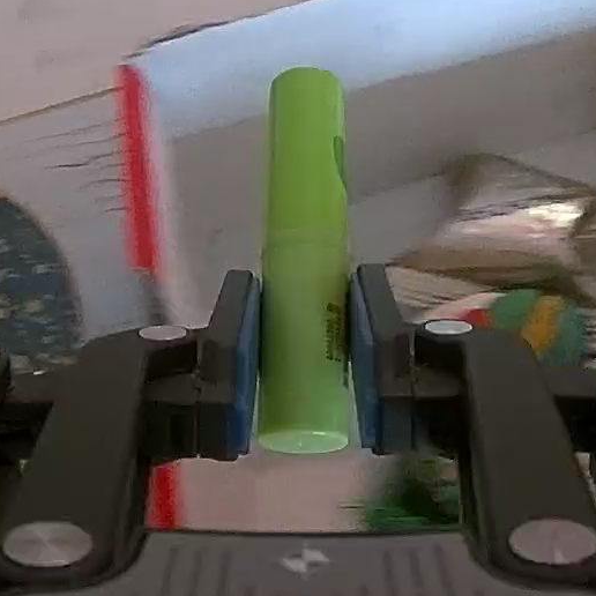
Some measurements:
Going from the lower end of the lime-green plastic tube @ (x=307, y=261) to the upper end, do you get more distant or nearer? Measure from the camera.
More distant
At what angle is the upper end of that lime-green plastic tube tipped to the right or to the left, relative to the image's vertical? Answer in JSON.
{"direction": "left", "degrees": 1}
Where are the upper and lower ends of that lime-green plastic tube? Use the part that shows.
(x=305, y=67) and (x=309, y=454)
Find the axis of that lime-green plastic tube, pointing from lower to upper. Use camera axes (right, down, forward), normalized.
(0.00, -0.86, 0.51)
